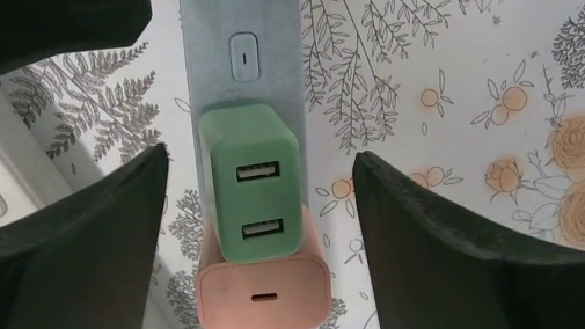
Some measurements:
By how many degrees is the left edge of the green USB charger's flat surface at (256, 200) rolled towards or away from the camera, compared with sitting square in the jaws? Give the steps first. Normal (right, down, forward): x=0.20, y=0.34, z=-0.92
Line between the fingertips: x=1.00, y=0.00, z=0.06
Result: towards by 8°
